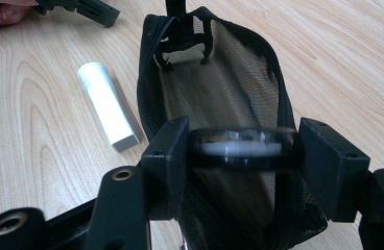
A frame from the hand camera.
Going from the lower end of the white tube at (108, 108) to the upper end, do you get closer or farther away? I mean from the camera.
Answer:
farther away
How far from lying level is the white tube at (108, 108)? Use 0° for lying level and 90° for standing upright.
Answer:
3°
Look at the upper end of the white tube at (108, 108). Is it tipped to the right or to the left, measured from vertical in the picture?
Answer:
to the left
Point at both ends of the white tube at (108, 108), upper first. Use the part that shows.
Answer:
(88, 63) and (126, 149)
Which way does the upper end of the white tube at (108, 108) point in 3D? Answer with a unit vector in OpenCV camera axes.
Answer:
x=-0.47, y=-0.76, z=0.45
